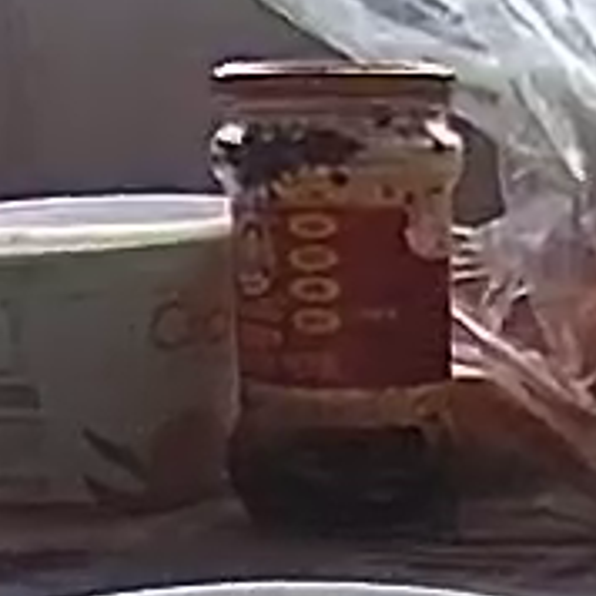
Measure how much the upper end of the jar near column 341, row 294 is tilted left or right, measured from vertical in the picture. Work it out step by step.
Ends: upper column 328, row 61; lower column 351, row 530
Result: left by 3°
